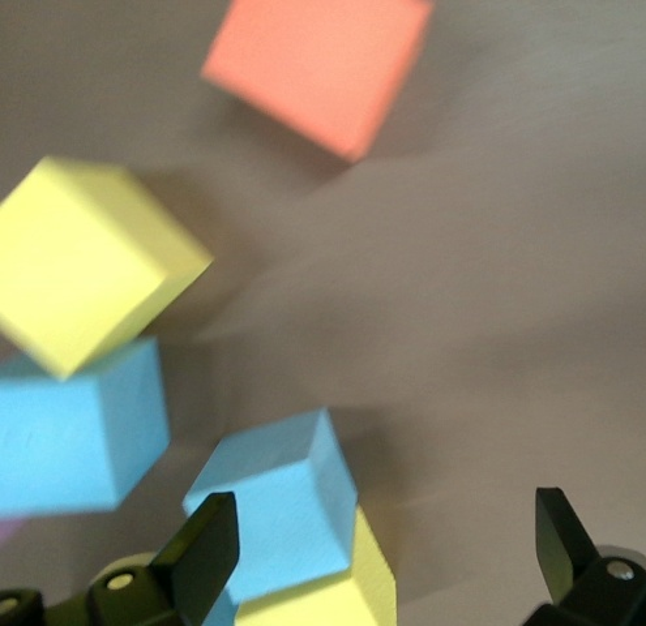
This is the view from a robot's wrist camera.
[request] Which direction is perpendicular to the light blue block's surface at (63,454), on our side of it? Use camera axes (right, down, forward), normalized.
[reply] x=-0.12, y=0.22, z=-0.97
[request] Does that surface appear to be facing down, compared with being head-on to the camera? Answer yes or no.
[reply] yes
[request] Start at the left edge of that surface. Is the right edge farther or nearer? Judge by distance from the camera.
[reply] nearer
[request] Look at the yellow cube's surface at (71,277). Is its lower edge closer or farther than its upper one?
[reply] farther
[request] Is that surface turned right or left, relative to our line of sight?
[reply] left
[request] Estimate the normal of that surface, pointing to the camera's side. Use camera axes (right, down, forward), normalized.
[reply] x=-0.11, y=0.23, z=-0.97
